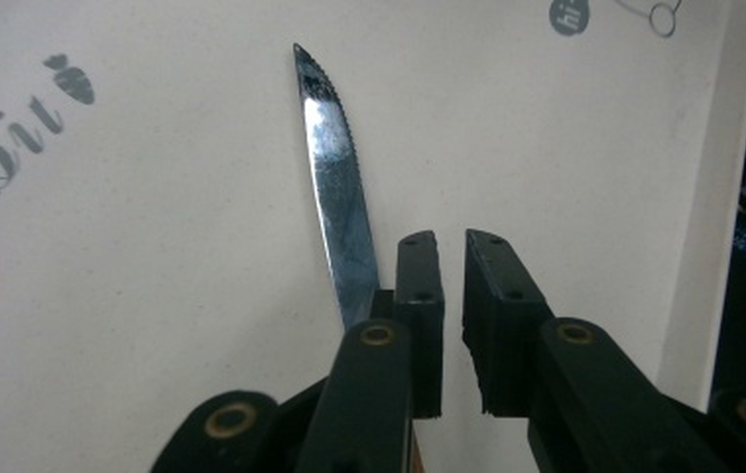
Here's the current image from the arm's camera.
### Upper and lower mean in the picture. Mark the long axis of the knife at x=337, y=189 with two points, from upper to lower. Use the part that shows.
x=309, y=42 and x=364, y=324

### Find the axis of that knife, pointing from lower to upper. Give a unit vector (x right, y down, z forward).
[-0.20, -0.94, 0.29]

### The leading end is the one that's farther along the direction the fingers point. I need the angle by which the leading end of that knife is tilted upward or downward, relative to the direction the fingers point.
57° upward.

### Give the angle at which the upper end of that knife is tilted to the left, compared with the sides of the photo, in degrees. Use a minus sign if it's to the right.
11

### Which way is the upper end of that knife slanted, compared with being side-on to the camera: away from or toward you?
Away from me.

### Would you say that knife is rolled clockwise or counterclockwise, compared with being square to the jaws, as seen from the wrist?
Counterclockwise.

